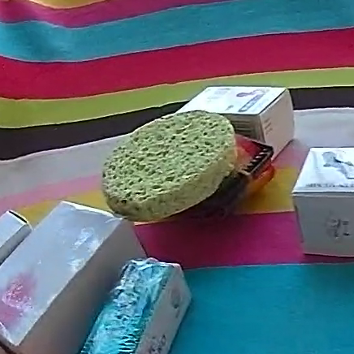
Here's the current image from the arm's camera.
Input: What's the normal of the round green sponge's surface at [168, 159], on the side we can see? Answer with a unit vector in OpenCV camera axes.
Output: (-0.34, -0.73, -0.59)
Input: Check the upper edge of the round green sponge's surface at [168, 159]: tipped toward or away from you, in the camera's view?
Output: Away from me.
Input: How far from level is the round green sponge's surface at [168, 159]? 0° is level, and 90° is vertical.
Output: 7 degrees.
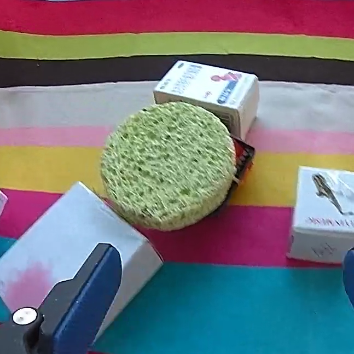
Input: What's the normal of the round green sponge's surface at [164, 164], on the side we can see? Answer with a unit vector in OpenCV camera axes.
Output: (-0.18, -0.48, -0.86)
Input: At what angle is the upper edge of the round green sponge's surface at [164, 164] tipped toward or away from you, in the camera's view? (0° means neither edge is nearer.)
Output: 31 degrees away from me.
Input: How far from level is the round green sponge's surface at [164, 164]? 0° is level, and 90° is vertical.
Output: 7 degrees.
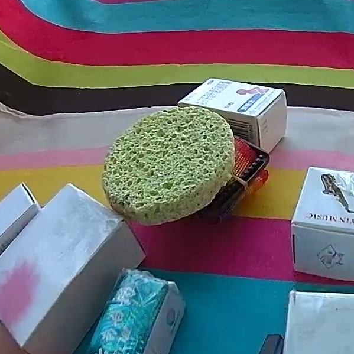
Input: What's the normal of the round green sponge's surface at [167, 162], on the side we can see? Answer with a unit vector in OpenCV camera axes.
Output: (-0.29, -0.65, -0.70)
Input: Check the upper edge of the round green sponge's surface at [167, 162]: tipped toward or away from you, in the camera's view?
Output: Away from me.
